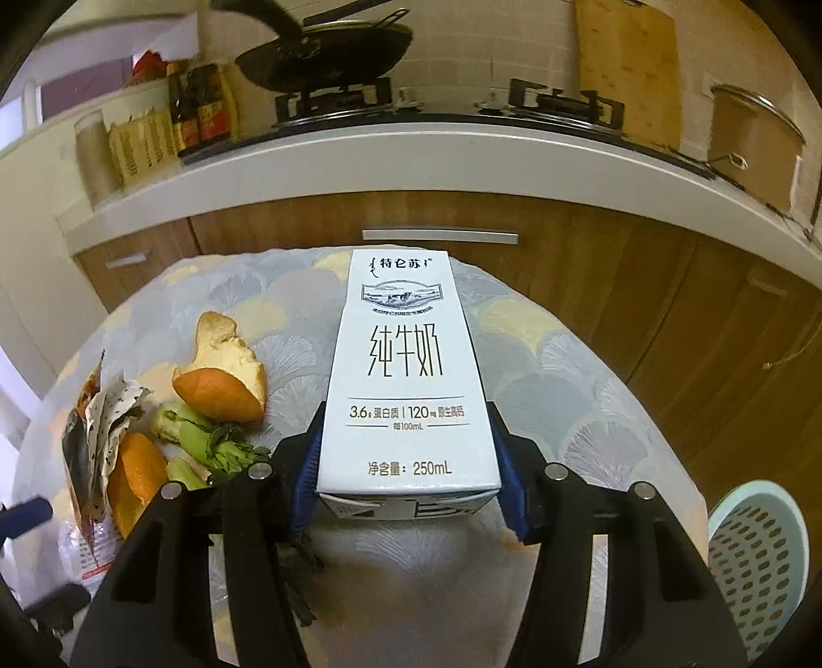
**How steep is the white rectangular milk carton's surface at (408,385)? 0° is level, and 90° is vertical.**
4 degrees

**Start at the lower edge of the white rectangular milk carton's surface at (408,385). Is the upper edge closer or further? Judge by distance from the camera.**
Further

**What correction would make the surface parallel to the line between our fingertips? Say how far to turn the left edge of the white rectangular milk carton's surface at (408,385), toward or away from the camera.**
Turn it 1 degree away from the camera

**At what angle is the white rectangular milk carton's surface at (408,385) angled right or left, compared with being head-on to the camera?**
1 degree right

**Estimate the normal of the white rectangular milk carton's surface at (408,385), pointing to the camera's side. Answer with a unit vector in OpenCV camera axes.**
x=0.02, y=-0.71, z=-0.70

